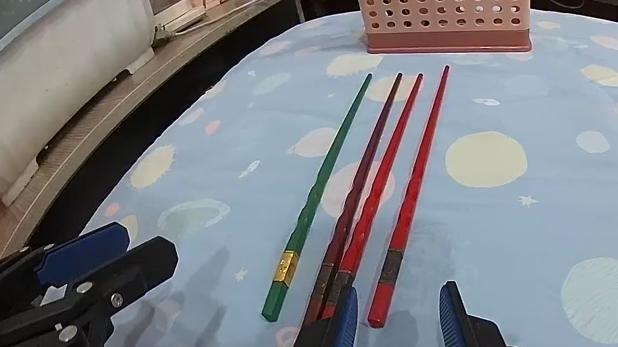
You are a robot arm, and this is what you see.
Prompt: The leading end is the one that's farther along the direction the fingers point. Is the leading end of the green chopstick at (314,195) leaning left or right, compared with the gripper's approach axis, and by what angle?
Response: right by 10°

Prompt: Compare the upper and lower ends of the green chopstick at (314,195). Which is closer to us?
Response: the lower end

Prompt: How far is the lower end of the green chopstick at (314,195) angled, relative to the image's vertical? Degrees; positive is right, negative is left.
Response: -23

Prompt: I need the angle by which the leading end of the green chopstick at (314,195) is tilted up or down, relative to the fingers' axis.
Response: up by 35°

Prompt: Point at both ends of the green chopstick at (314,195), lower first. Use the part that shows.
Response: (267,320) and (370,73)

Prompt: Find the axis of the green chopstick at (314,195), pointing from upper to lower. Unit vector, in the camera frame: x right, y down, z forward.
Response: x=-0.32, y=0.68, z=-0.66

